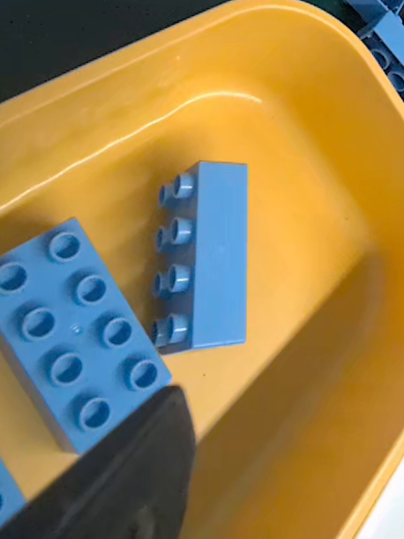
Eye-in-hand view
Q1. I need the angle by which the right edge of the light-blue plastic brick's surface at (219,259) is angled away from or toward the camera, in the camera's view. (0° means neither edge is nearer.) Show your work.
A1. Normal (right, down, forward): [0.37, -0.09, -0.92]
Result: 23° away from the camera

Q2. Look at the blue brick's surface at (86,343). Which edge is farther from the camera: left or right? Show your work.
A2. Normal (right, down, forward): [0.32, -0.13, -0.94]
Result: the right edge

